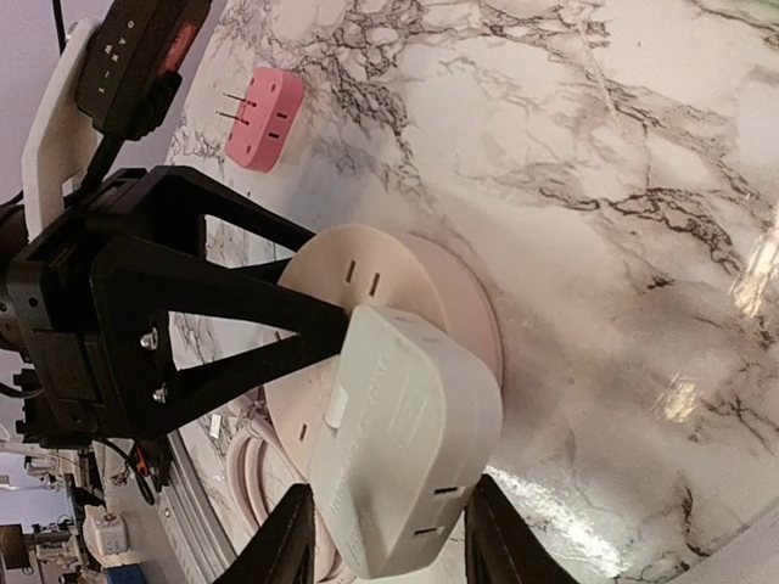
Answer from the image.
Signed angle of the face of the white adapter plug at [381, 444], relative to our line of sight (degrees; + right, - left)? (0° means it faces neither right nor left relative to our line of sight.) -56
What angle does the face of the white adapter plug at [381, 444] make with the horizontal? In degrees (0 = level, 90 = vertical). 14°
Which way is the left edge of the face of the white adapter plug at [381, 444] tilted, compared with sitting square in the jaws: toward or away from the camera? away from the camera
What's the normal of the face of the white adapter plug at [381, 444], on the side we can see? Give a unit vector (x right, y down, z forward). x=-0.82, y=-0.17, z=-0.55
